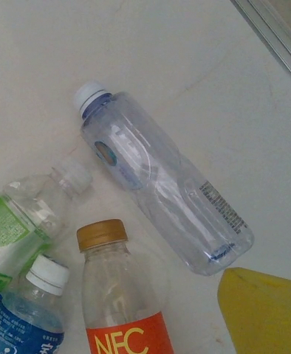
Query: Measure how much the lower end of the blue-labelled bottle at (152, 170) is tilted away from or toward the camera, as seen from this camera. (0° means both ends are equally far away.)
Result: 8° toward
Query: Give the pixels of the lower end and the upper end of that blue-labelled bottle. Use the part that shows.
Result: (231, 263) and (82, 86)
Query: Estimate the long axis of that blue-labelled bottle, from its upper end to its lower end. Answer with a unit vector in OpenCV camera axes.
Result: (0.62, 0.78, -0.12)
